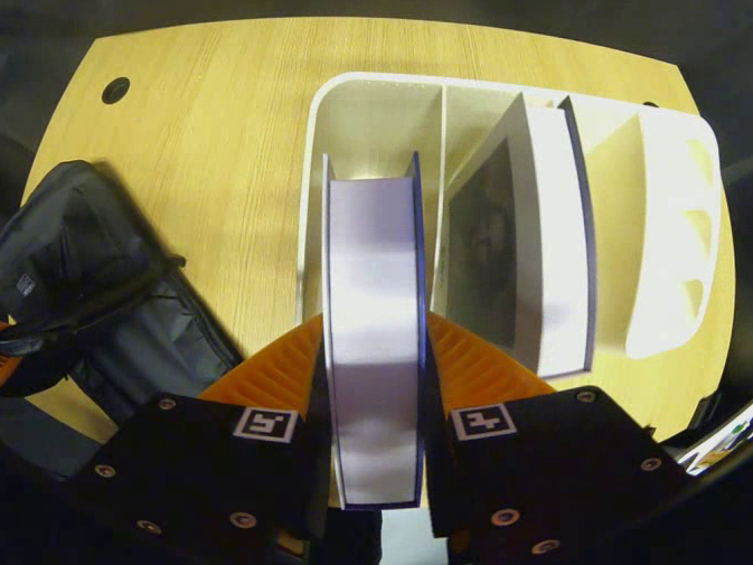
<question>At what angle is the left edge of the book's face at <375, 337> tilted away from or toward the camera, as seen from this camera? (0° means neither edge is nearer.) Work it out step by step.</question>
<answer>Normal (right, down, forward): [-0.04, -0.07, -1.00]
Result: 2° away from the camera</answer>
